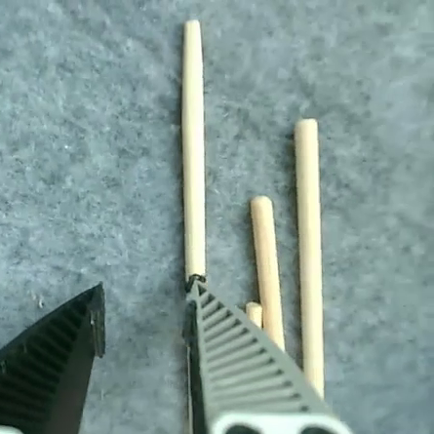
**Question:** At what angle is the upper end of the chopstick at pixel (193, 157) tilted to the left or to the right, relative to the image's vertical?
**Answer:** To the left by 1°.

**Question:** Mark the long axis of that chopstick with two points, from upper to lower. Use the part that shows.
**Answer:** (192, 20) and (195, 281)

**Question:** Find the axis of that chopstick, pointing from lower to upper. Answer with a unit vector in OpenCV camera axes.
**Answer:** (-0.01, -0.98, -0.19)

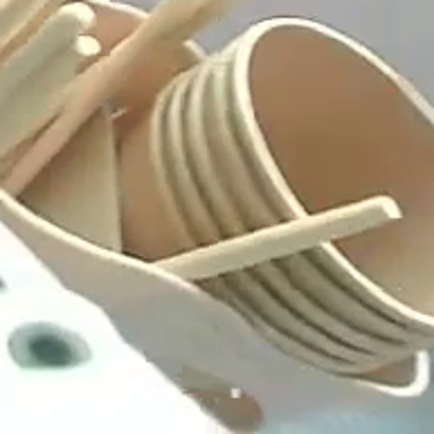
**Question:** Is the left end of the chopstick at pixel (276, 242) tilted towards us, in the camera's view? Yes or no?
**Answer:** No.

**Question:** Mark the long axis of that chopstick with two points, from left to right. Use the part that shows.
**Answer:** (161, 275) and (397, 205)

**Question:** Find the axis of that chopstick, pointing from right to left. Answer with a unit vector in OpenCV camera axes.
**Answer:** (-0.85, 0.34, 0.41)

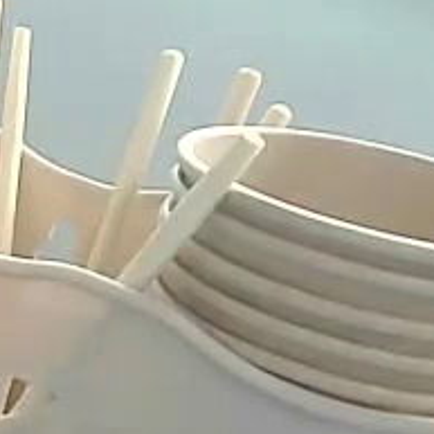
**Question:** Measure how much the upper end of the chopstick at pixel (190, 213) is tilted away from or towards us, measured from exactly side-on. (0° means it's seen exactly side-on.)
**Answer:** Towards us by 24°.

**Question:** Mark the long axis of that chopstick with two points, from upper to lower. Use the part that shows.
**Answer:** (257, 135) and (126, 287)

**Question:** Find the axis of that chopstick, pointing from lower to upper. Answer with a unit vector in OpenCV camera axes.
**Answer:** (0.59, -0.70, -0.40)

